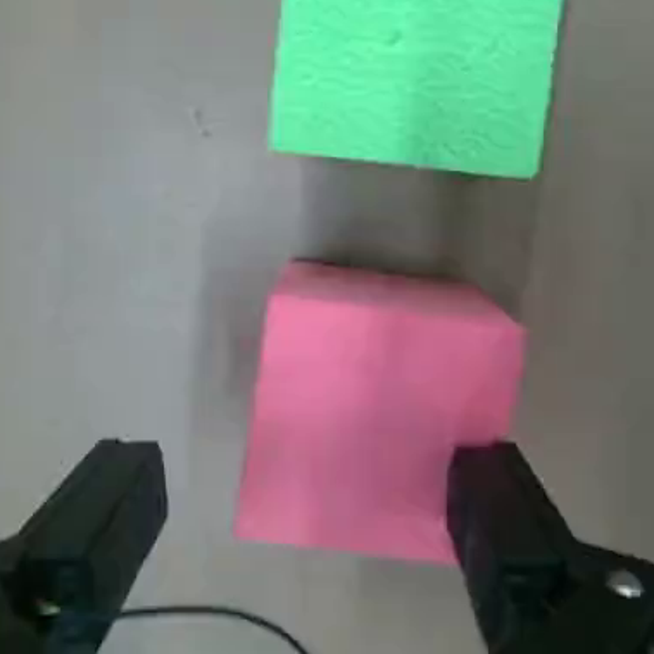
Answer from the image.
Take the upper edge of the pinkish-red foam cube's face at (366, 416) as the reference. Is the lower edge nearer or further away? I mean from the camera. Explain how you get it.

Normal (right, down, forward): (-0.07, 0.22, -0.97)
Result: Further away

